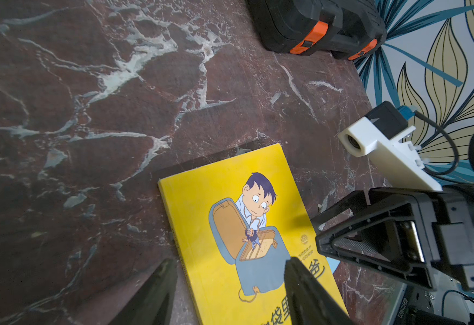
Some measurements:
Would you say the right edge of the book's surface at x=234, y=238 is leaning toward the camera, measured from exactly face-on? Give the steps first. Normal (right, down, forward): (0.49, -0.23, -0.84)
Result: no
